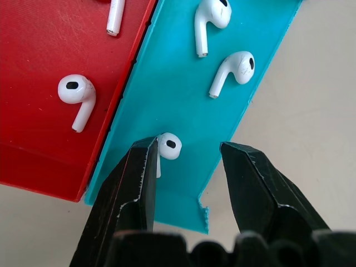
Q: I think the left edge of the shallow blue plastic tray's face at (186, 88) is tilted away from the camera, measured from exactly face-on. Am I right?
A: No
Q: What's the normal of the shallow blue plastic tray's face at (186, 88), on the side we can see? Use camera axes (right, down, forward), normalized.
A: [0.16, 0.28, -0.95]
